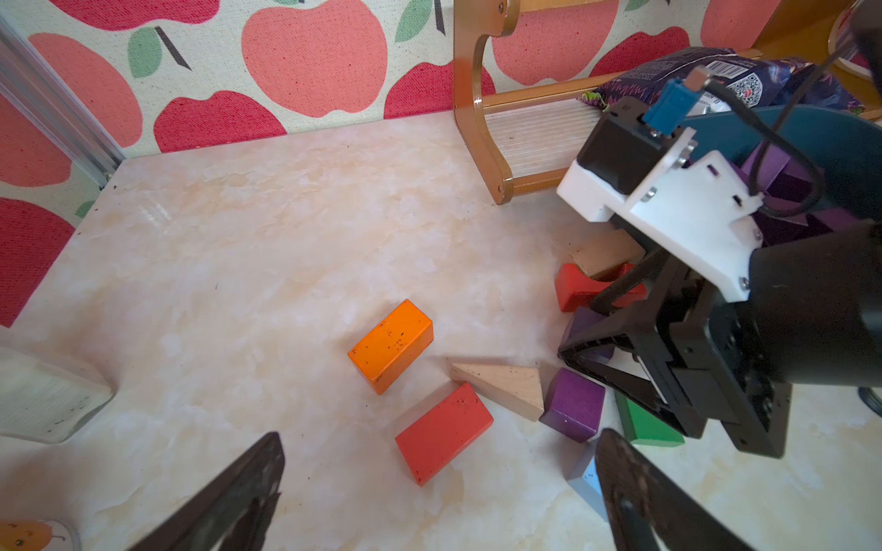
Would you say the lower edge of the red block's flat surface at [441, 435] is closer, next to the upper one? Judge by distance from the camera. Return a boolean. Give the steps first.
Normal (right, down, forward): [-0.02, -0.56, -0.83]
Result: True
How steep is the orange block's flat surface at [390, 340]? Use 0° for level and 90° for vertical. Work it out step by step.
Normal (right, down, forward): [-0.01, -0.59, -0.81]
Up: [-0.03, -0.59, -0.81]
Result: 1°
